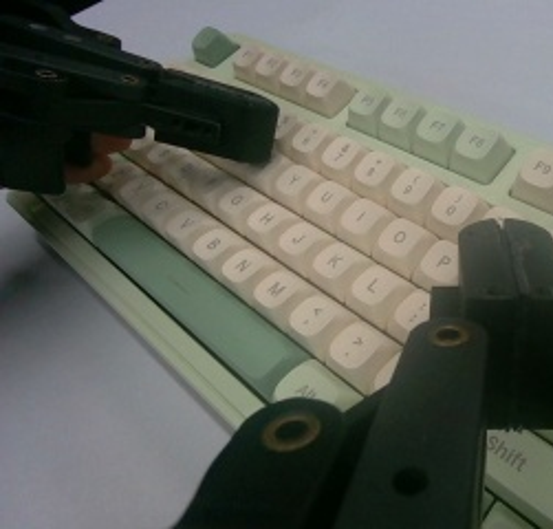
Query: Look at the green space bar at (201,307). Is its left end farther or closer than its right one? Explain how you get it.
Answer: Ends: left (102,223); right (287,380)
Axis, right to left (right, down, forward): x=-0.58, y=-0.43, z=0.69
Result: Farther.
